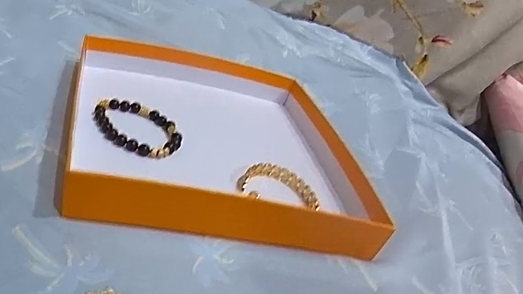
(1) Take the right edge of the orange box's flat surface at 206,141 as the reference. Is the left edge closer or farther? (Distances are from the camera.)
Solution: Closer
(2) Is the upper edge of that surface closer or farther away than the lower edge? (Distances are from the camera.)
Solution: Farther away
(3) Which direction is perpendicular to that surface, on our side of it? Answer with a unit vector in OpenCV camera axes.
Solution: [0.39, -0.79, -0.47]
